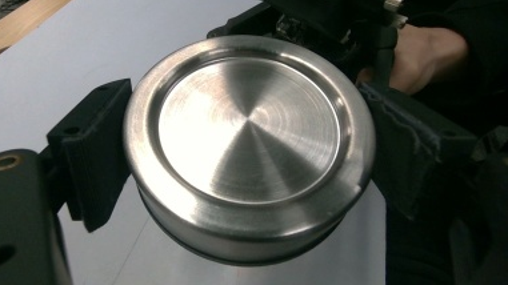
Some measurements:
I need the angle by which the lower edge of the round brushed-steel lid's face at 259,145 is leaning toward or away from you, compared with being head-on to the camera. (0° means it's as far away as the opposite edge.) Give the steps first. Normal (right, down, forward): [0.08, -0.50, -0.86]
Result: Toward me by 30 degrees.
